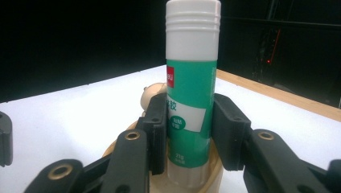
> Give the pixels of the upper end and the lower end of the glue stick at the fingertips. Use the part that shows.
x=196, y=0 and x=183, y=187
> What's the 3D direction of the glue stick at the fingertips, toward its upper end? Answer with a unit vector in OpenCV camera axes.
(0.04, -0.97, -0.25)
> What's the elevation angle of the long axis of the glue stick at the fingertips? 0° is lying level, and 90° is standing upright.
78°
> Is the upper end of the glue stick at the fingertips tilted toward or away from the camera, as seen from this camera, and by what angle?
17° toward
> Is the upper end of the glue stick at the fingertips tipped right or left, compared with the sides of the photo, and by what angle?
4° right
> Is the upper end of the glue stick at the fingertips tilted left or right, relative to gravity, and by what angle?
1° left
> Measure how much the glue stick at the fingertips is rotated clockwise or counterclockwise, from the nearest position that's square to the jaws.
2° clockwise
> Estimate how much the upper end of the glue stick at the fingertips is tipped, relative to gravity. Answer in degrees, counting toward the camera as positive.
-12
